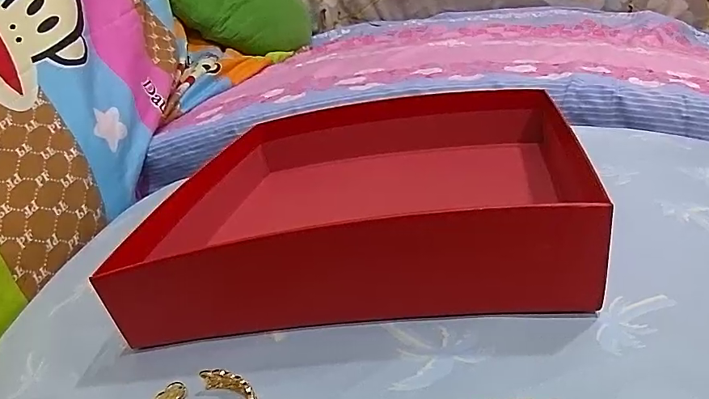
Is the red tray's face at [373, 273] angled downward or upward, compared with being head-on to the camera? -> Downward.
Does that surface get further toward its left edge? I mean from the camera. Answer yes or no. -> Yes.
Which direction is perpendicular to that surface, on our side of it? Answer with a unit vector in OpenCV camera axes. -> x=-0.19, y=0.44, z=-0.88
